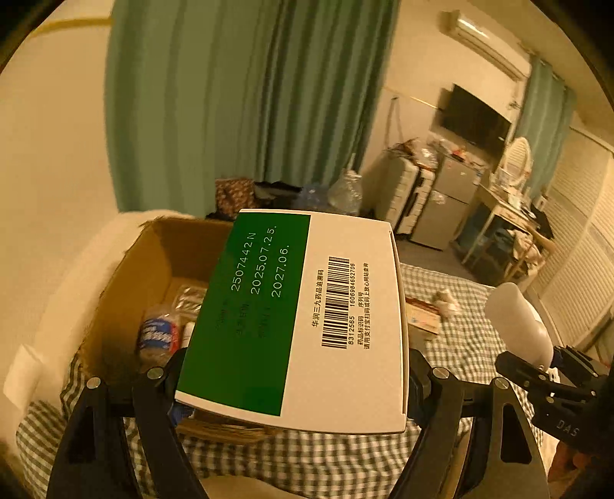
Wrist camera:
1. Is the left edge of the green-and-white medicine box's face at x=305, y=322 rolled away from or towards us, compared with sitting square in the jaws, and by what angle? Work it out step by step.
Normal (right, down, forward): (0.01, -0.63, -0.78)
Line between the fingertips: (1.00, 0.01, 0.05)
Result: Away by 2°
